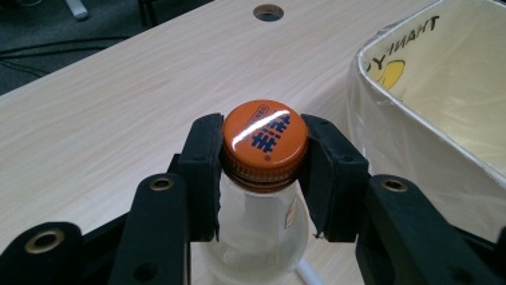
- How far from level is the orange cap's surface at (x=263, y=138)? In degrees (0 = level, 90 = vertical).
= 4 degrees
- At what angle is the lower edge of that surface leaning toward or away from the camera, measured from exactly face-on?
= 36 degrees toward the camera
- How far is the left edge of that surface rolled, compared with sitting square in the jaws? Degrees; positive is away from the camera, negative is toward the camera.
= 2
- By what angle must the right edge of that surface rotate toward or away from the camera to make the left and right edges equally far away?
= turn it 3 degrees toward the camera
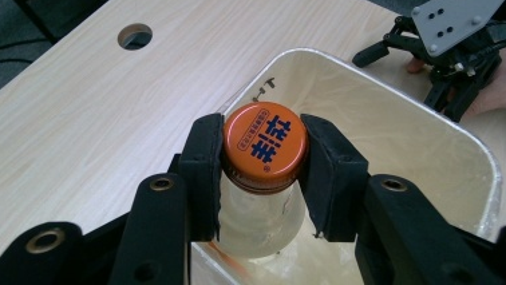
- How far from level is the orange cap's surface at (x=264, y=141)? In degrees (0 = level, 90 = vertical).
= 5 degrees
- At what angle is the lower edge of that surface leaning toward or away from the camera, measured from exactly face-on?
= 27 degrees toward the camera
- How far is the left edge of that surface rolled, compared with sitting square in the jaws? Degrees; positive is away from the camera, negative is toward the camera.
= 1
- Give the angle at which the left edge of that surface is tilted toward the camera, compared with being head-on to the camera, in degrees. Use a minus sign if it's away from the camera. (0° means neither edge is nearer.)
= 5
